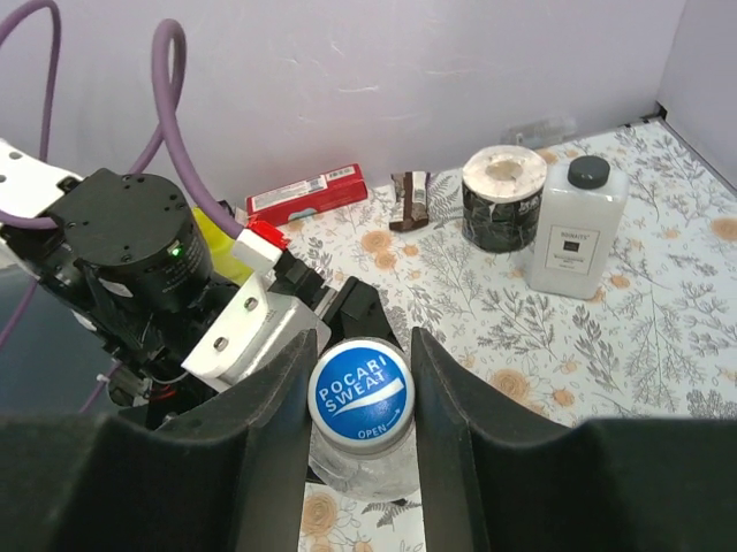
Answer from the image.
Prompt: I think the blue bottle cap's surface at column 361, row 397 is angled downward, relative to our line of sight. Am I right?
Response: nope

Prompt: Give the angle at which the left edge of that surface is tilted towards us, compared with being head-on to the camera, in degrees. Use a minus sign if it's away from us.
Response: -2

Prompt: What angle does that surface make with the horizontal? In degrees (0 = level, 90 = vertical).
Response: 13 deg

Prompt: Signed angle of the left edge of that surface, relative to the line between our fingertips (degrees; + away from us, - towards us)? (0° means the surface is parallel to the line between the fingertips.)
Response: 1

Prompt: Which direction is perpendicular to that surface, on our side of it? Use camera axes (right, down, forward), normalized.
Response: [-0.02, -0.50, -0.86]

